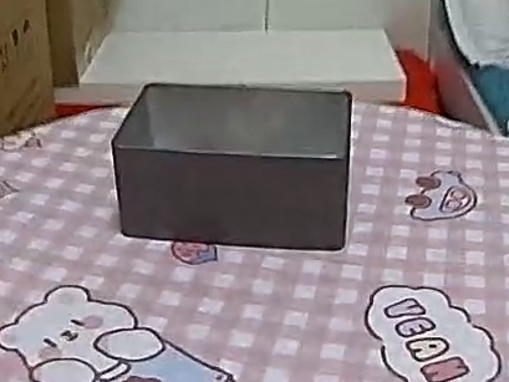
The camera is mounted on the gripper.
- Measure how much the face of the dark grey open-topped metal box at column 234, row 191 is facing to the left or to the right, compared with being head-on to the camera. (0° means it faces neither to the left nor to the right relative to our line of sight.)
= 11° left
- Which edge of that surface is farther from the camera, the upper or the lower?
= Lower
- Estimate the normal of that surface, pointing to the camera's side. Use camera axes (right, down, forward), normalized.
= (-0.15, 0.50, -0.85)
